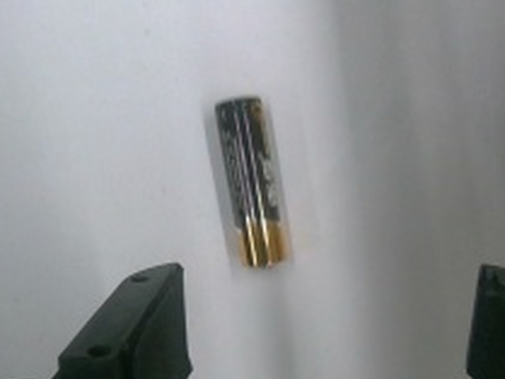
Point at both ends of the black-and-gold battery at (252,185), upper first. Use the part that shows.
(239,98) and (265,267)
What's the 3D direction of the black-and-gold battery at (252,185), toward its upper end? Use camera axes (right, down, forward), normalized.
(-0.15, -0.99, 0.00)
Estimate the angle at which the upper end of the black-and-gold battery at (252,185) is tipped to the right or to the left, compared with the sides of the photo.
Left by 9 deg.
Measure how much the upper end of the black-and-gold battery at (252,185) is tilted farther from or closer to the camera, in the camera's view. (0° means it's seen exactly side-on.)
0 deg.
